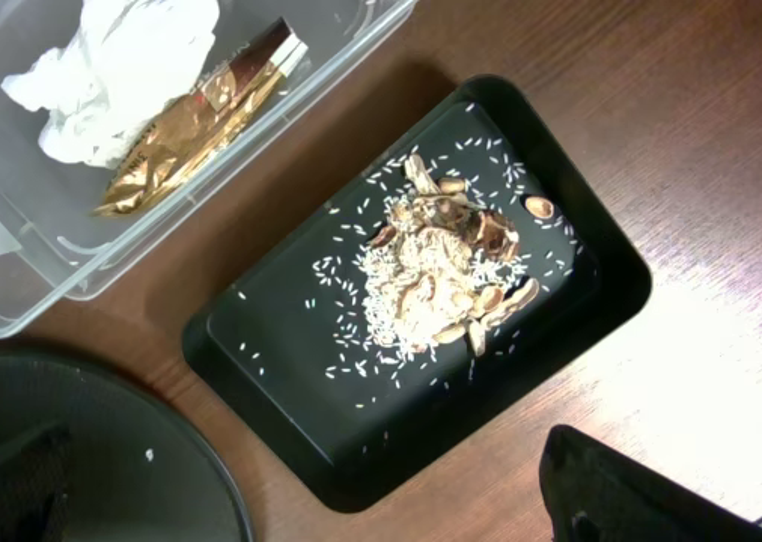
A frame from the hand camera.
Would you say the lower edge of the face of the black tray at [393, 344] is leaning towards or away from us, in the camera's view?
Away.
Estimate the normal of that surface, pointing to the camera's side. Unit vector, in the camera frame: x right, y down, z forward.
(0.09, 0.21, -0.97)
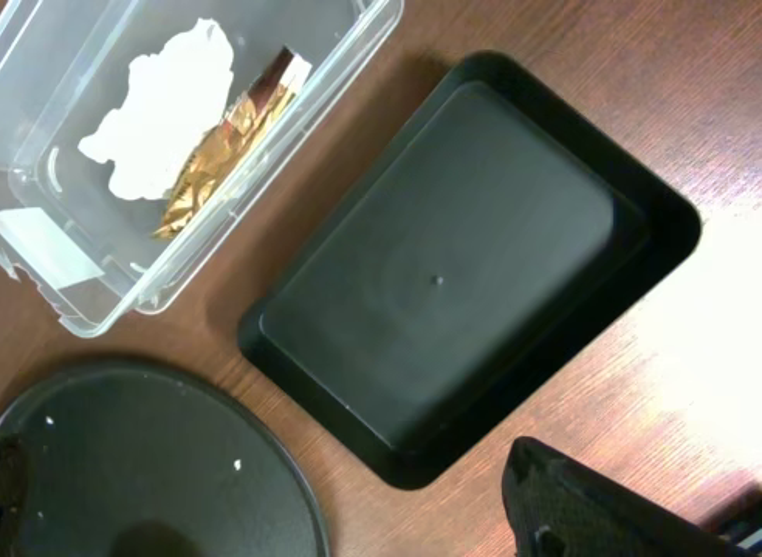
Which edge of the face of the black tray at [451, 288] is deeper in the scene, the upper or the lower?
Lower.
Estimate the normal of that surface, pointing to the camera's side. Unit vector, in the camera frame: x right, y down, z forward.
(-0.03, 0.16, -0.99)
